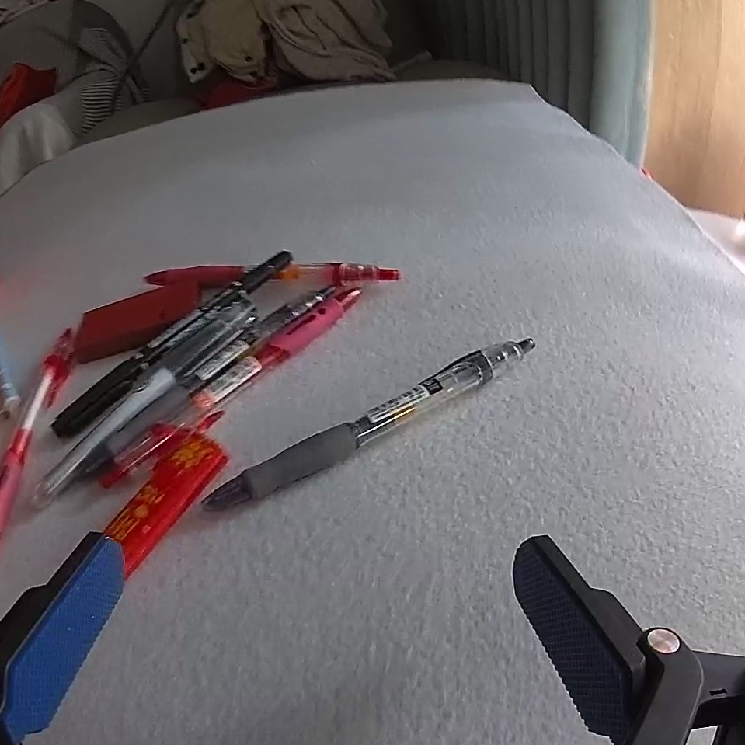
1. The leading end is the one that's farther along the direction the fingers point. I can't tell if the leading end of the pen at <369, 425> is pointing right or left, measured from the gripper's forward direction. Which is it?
right
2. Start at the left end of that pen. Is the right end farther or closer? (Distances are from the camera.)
farther
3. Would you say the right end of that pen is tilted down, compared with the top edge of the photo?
no
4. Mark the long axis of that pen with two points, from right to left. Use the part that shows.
<531, 338> and <204, 509>
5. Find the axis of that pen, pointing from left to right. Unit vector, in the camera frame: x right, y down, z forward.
x=0.84, y=-0.41, z=0.35
